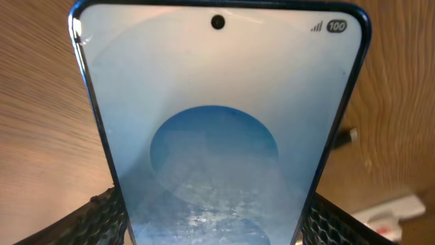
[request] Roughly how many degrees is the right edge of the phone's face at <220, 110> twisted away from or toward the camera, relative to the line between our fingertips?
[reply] Toward the camera by 2°.
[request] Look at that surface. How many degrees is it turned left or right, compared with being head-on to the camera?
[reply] Left by 2°.
